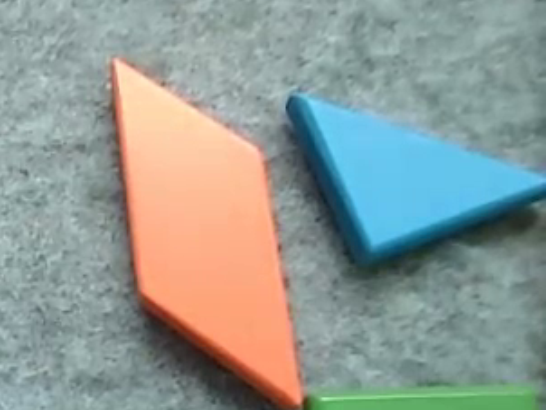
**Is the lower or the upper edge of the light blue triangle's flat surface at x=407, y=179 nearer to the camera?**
lower

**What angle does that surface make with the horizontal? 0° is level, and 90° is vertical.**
1°

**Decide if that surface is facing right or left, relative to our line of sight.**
right

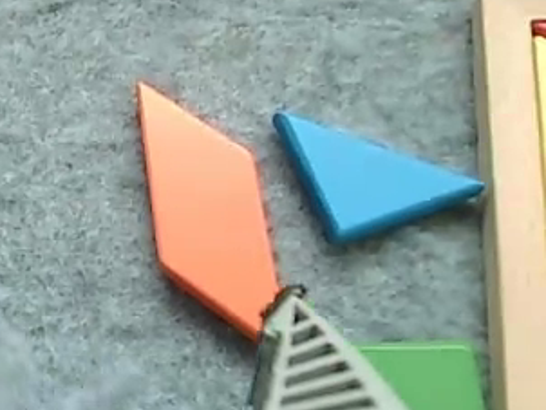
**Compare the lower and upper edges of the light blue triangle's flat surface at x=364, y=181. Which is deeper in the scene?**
upper

